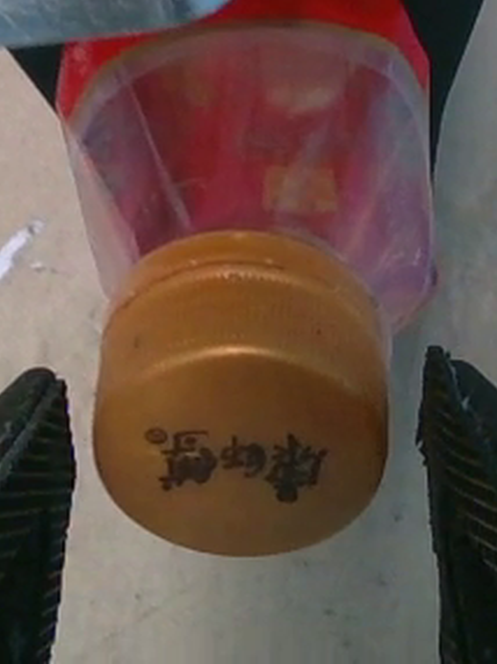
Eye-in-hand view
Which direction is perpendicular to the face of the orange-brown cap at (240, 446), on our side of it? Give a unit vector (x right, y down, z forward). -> [0.01, 0.62, -0.79]
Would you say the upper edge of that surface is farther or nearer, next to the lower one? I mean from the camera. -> nearer
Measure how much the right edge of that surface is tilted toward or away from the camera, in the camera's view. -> 0°
